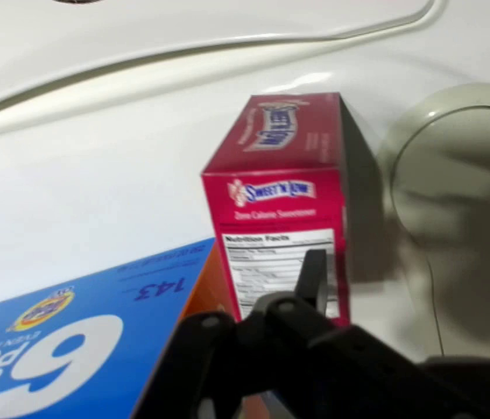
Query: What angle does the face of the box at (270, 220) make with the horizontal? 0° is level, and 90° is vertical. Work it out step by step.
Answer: Normal (right, down, forward): x=-0.20, y=0.47, z=-0.86
Up: x=-0.20, y=0.43, z=-0.88
Result: 3 degrees
